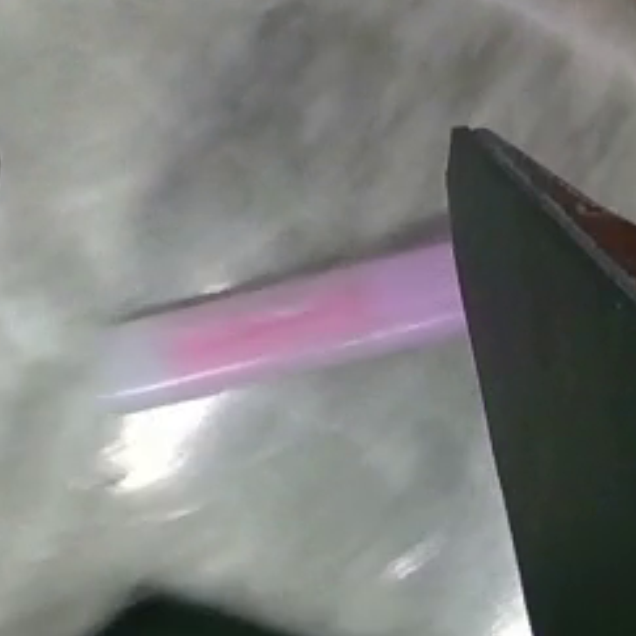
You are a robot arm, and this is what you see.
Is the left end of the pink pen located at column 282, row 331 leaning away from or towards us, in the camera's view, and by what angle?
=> 7° away from us.
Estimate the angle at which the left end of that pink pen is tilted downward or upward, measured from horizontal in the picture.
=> 15° downward.
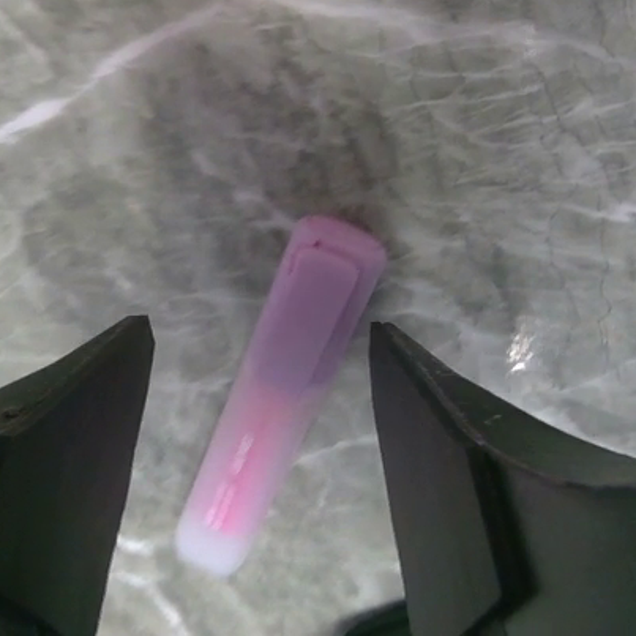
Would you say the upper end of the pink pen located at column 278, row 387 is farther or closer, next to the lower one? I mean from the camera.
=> Closer.
